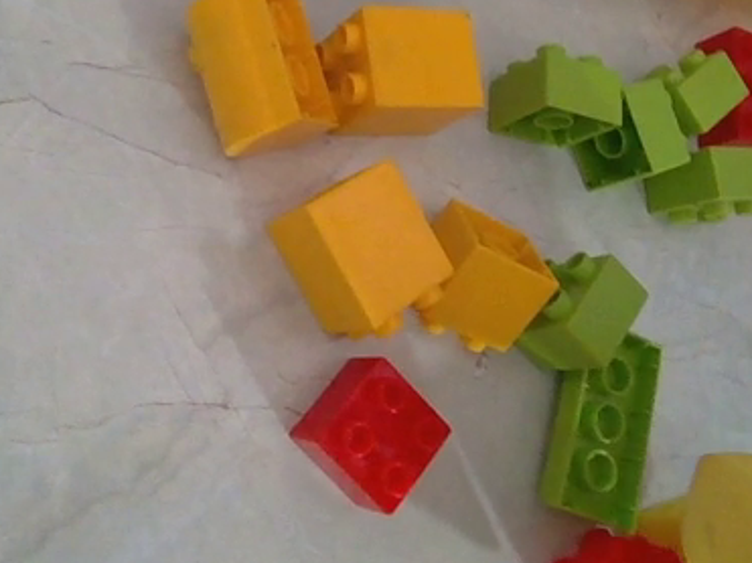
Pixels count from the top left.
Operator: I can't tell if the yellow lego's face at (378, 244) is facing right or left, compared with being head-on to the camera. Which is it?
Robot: right
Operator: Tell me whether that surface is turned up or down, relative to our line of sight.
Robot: up
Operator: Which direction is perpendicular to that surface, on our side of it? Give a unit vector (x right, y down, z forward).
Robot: [0.45, -0.10, -0.89]
